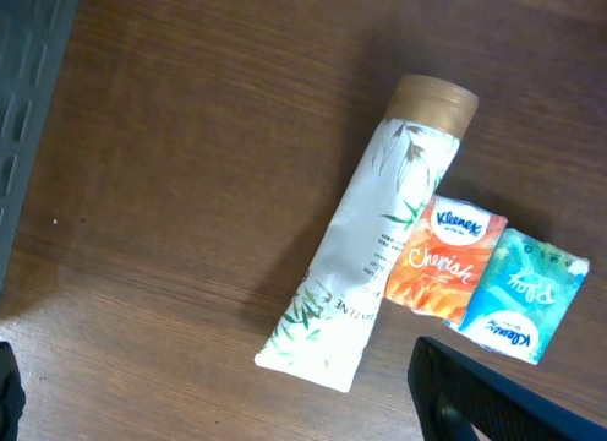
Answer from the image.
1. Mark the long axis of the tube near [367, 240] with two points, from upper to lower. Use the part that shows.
[444, 80] and [295, 387]
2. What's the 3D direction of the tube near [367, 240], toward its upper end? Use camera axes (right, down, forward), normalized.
(0.40, -0.91, -0.11)
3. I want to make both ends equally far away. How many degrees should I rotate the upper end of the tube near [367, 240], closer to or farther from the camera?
Turn it 6 degrees farther from the camera.
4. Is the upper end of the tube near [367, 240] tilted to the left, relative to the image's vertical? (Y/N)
N
